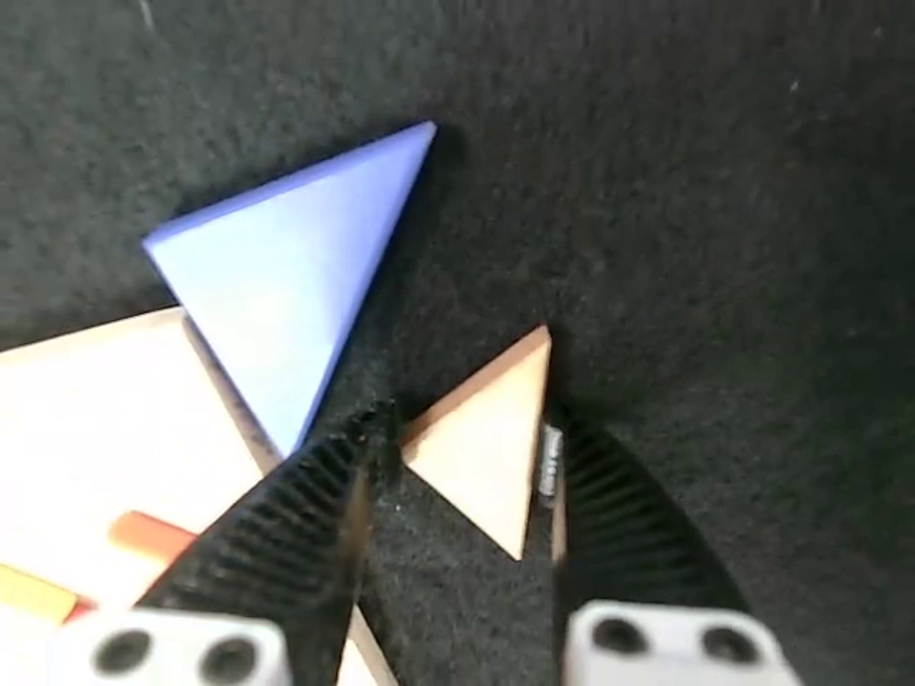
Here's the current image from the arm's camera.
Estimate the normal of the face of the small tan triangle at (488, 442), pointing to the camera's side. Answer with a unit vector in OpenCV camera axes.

(-0.07, 0.44, -0.90)

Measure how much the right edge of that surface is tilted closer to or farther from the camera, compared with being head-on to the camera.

2 deg closer

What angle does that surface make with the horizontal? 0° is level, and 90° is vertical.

4 deg

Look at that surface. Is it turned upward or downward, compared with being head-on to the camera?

Down

